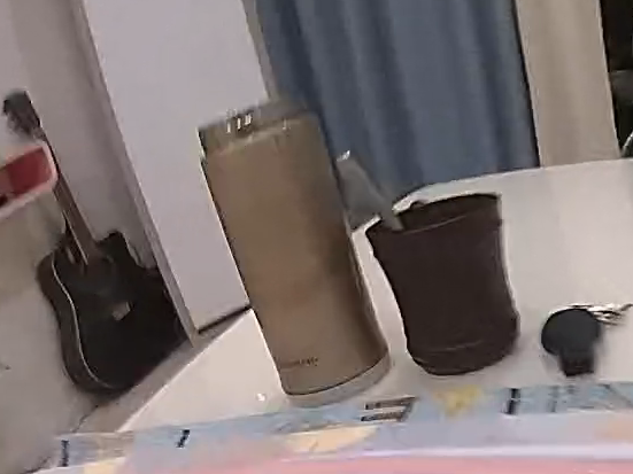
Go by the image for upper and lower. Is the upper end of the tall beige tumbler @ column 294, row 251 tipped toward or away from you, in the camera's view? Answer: toward
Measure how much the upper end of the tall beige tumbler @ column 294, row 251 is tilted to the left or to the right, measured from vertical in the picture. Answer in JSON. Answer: {"direction": "left", "degrees": 16}
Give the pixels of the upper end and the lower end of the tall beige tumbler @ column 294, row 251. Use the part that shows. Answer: column 256, row 106 and column 338, row 397
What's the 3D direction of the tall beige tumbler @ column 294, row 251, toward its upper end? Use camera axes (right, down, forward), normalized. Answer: (-0.28, -0.94, -0.18)
